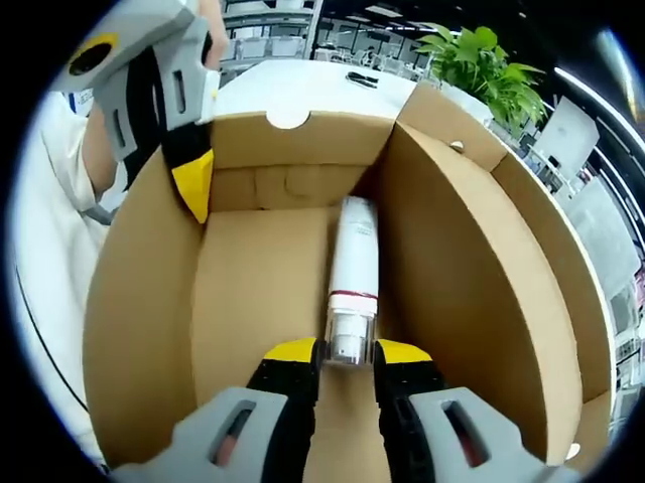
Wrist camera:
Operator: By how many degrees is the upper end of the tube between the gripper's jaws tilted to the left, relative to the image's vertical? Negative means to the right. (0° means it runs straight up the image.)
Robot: -4
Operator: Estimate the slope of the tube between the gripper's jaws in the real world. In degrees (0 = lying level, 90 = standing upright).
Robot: 4 deg
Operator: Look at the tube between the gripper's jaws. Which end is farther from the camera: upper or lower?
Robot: upper
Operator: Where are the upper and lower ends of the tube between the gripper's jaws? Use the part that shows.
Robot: (359,197) and (347,365)
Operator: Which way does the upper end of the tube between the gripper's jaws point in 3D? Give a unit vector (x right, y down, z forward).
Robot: [0.14, -0.83, 0.54]
